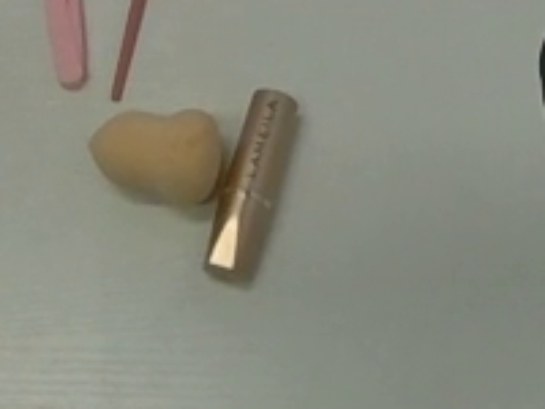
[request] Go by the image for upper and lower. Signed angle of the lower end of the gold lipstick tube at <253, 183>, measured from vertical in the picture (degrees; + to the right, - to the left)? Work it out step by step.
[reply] Ends: lower <224, 278>; upper <280, 92>
Result: -17
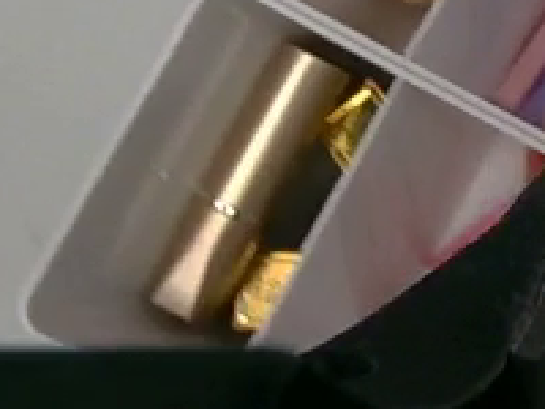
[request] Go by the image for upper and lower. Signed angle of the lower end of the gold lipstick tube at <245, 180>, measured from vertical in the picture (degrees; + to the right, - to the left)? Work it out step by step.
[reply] Ends: lower <176, 316>; upper <310, 53>
Result: -27
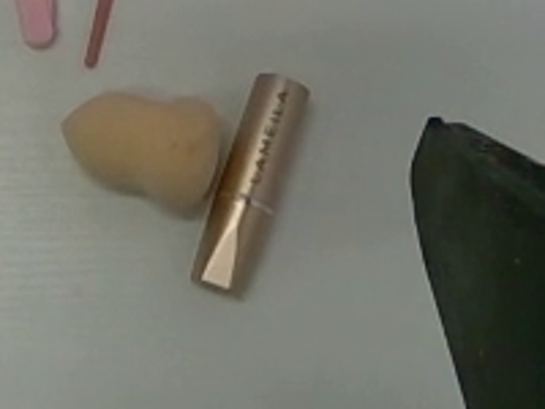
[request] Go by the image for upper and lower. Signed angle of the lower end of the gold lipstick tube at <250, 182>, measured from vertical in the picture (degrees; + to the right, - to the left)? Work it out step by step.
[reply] Ends: lower <213, 289>; upper <286, 77>
Result: -19
